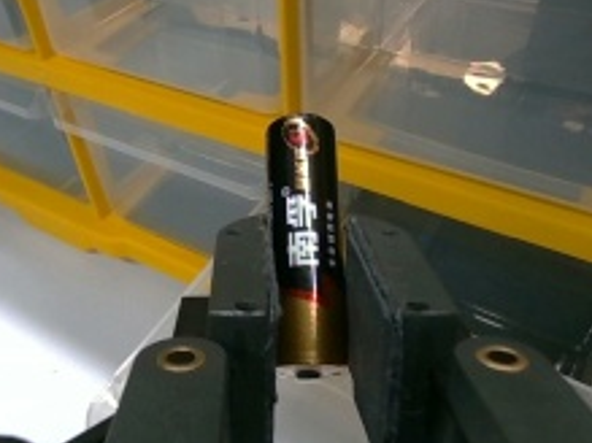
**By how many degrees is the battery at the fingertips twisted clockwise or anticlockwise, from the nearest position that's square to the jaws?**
3° anticlockwise

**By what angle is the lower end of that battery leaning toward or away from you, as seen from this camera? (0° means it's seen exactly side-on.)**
22° toward

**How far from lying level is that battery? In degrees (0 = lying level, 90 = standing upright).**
22°

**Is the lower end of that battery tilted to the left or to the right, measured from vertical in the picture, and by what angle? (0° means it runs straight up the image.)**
4° right

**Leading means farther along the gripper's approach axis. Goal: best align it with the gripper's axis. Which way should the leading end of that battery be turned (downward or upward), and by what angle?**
Turn it 49° down

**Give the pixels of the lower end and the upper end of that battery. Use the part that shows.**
317,364 and 299,115

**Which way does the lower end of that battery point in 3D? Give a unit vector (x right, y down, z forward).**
(0.06, 0.92, -0.39)

